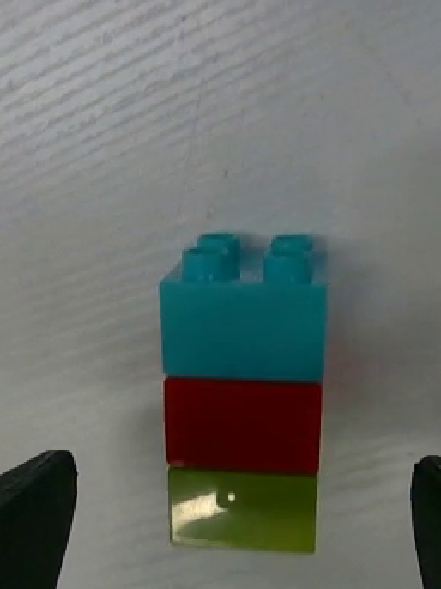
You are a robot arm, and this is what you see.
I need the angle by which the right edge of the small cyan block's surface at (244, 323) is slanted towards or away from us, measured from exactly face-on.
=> towards by 7°
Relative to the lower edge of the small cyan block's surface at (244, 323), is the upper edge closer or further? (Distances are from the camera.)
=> closer
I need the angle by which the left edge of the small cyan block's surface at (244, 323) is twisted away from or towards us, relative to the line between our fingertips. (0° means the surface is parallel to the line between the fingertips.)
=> away by 5°
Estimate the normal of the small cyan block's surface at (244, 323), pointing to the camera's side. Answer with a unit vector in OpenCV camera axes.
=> [-0.16, 0.20, -0.97]
